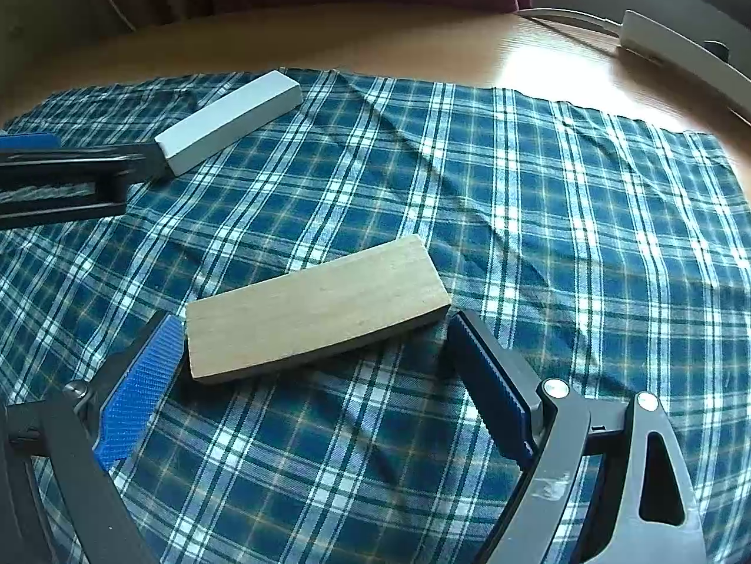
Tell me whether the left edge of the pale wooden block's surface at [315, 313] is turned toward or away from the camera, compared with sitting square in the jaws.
away

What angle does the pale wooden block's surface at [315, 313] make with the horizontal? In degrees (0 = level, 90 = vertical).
3°

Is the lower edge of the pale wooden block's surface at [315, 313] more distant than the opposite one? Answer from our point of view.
nope

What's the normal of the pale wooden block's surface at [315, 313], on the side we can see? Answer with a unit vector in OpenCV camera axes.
[-0.03, -0.42, -0.91]

